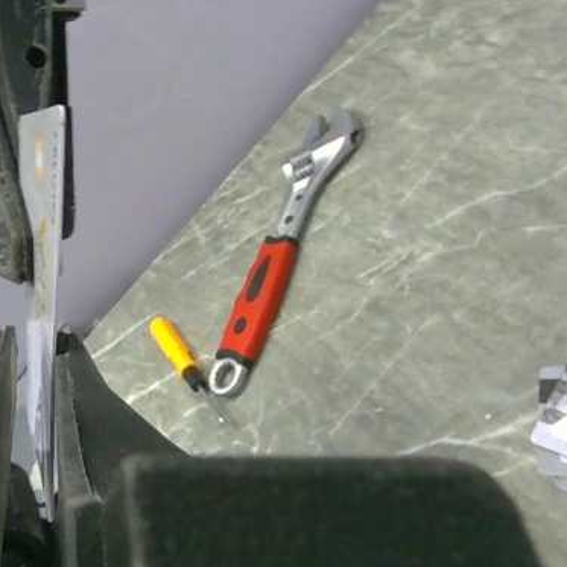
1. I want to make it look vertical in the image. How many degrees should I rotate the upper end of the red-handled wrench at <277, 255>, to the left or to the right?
turn it 22° to the left
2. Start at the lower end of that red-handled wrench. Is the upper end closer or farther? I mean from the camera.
farther
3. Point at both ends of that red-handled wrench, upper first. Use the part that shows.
<336, 106> and <220, 395>
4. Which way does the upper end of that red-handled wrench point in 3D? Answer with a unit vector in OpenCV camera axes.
(0.34, -0.89, 0.30)
